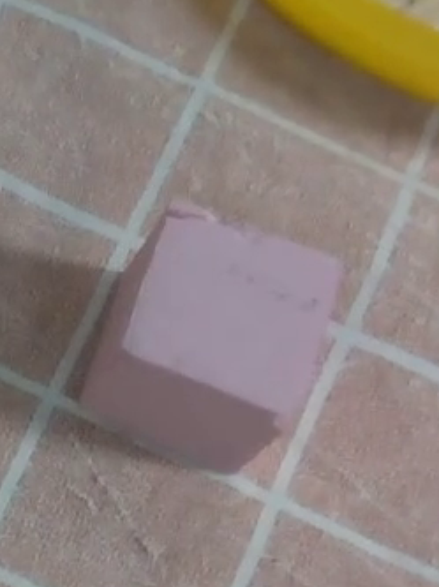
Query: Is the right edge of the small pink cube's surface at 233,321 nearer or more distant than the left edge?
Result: more distant
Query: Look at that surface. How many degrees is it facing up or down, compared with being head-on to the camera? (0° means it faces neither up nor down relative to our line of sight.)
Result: up by 25°
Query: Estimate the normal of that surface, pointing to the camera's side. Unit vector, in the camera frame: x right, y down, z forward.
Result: x=0.32, y=-0.41, z=-0.85
